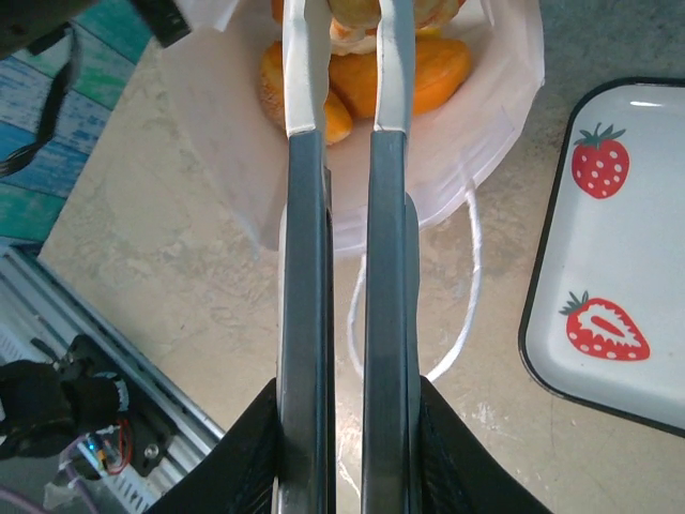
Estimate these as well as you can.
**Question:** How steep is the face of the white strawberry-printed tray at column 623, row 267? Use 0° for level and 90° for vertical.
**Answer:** 1 degree

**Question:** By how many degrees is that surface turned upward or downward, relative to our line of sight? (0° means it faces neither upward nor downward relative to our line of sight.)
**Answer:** Up by 7 degrees

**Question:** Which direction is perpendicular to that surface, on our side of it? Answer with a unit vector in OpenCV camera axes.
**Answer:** (-0.35, -0.14, -0.93)

